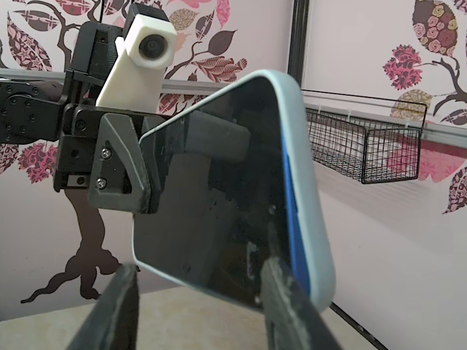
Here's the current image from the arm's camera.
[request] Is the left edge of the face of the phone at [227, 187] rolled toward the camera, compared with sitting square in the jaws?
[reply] No
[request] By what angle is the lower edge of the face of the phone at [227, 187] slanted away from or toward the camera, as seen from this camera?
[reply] Away by 3 deg
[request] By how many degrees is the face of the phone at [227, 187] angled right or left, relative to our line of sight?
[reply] Left by 58 deg
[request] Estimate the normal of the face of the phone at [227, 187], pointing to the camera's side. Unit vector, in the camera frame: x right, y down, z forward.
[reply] (-0.84, 0.02, -0.54)
